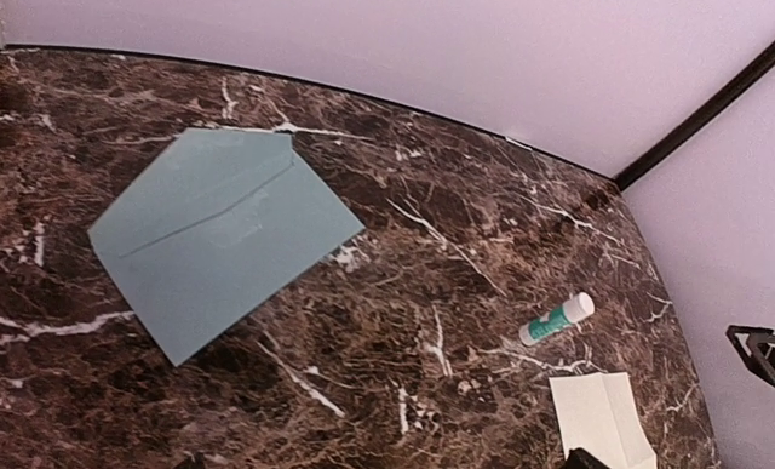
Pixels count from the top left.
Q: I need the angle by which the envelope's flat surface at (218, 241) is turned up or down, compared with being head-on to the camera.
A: Up by 31°.
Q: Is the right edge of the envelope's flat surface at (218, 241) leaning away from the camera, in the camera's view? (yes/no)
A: Yes.
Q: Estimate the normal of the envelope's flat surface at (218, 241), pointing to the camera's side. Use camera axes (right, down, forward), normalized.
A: [0.48, -0.52, -0.71]
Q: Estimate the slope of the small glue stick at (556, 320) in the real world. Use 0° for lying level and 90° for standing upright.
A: 89°.
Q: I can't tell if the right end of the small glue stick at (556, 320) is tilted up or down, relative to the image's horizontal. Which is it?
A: Up.
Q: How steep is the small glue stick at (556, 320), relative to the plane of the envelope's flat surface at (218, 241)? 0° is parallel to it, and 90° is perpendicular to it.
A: 89°.
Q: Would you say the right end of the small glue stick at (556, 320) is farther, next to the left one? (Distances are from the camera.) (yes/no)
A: No.
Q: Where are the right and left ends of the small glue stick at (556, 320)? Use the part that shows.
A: (592, 300) and (520, 338)
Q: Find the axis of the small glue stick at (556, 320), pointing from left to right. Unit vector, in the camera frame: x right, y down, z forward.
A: [0.47, -0.51, -0.72]
